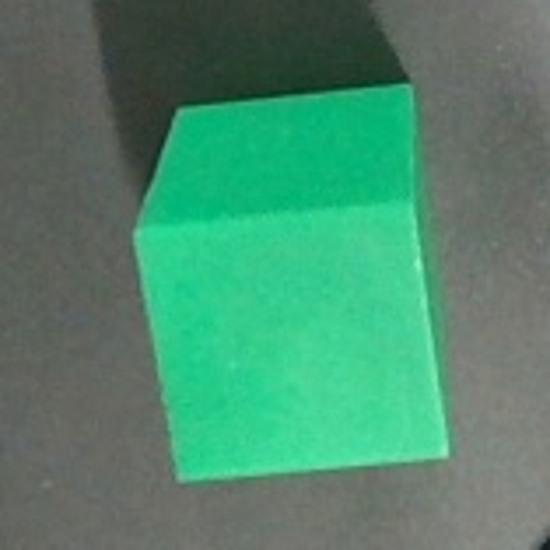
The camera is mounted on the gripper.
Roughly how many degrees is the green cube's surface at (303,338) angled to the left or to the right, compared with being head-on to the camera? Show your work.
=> Normal (right, down, forward): [-0.09, 0.46, -0.88]
Result: 5° to the left
